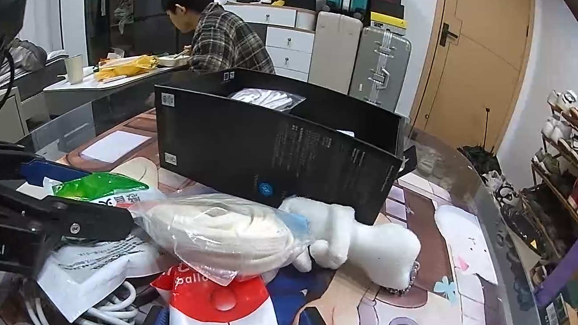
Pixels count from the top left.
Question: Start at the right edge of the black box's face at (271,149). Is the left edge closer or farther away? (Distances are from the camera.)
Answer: Farther away.

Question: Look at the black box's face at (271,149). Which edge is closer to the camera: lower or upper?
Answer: The upper edge.

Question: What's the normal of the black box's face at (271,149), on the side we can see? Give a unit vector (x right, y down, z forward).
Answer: x=-0.39, y=0.35, z=-0.85

